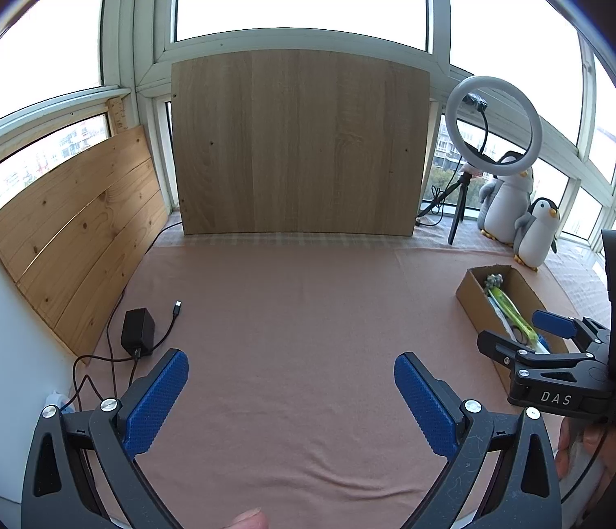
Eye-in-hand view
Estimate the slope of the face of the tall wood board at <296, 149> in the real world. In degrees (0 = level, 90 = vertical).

79 deg

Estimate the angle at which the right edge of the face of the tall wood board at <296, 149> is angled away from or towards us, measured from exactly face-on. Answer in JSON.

{"direction": "away", "degrees": 2}

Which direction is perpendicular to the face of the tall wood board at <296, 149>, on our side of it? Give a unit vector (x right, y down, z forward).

[0.07, 0.49, -0.87]

